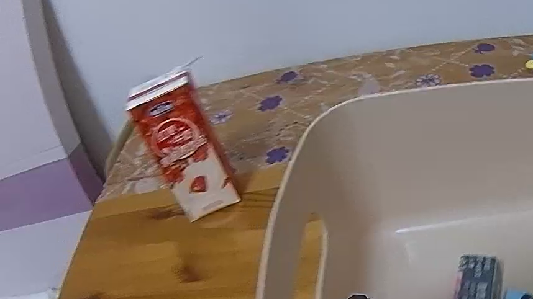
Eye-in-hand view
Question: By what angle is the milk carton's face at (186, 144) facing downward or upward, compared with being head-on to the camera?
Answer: Downward by 33°

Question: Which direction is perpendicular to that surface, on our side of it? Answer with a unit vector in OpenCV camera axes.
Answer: x=0.14, y=0.56, z=-0.82

